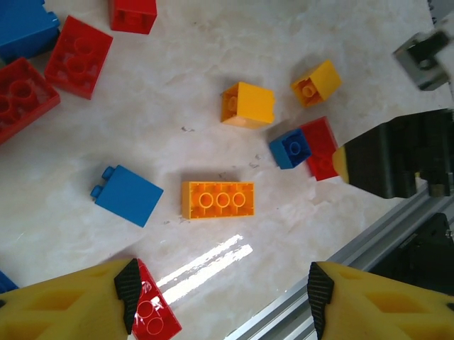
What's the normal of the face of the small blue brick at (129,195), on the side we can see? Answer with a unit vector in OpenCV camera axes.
[0.47, -0.05, -0.88]
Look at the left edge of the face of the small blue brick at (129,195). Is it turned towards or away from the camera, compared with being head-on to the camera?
towards
